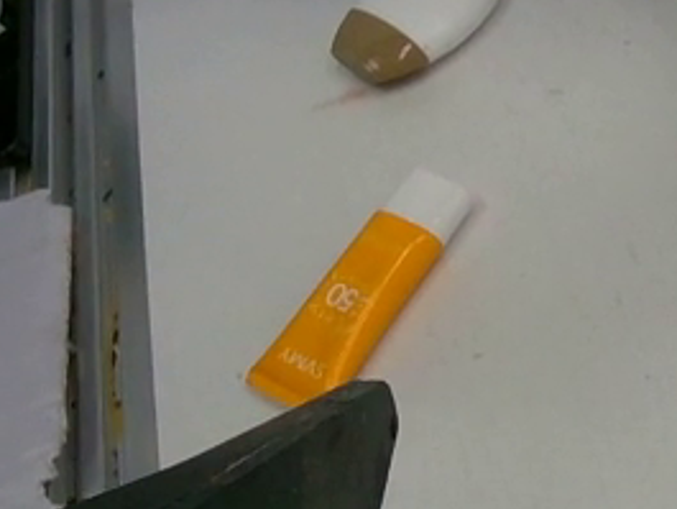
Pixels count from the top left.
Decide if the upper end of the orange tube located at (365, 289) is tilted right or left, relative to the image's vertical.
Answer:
right
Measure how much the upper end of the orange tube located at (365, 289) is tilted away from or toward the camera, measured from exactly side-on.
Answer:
away by 12°
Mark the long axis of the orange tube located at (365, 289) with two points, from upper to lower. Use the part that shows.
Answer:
(450, 179) and (277, 405)
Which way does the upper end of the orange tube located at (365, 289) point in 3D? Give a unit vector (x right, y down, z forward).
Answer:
[0.59, -0.78, 0.21]
